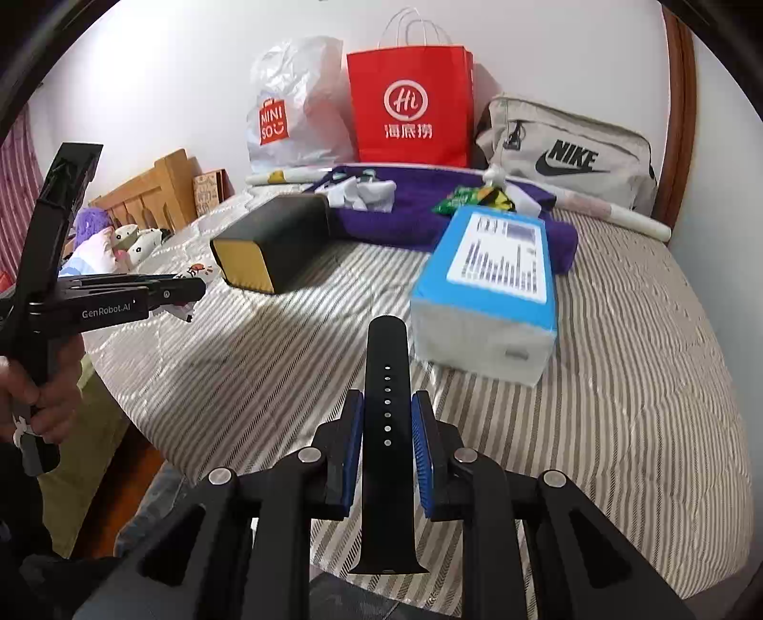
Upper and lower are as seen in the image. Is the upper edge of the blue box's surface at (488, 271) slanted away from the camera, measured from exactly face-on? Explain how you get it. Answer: Normal (right, down, forward): [-0.08, -0.74, -0.66]
Result: Yes.
